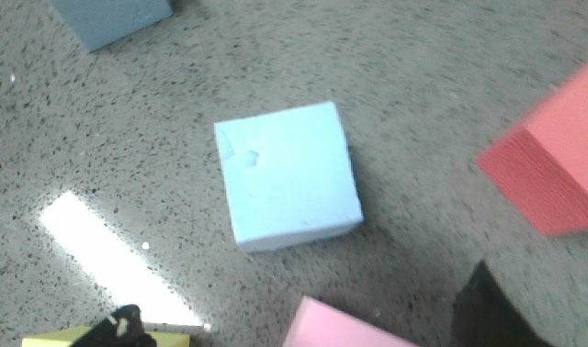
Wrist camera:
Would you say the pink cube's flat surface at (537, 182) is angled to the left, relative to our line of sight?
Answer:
yes
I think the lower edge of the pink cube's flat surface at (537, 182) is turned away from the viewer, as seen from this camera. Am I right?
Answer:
yes
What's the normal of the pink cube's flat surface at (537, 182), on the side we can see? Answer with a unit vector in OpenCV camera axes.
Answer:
(-0.77, 0.61, -0.20)
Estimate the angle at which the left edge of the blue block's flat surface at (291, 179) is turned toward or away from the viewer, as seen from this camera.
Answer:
3° toward the viewer
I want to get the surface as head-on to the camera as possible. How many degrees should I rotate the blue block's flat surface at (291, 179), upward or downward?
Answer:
turn it 16° downward
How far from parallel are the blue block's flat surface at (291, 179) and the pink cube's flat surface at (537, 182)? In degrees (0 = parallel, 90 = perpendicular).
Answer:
88°
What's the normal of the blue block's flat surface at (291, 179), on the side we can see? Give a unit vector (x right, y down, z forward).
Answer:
(0.06, -0.28, -0.96)
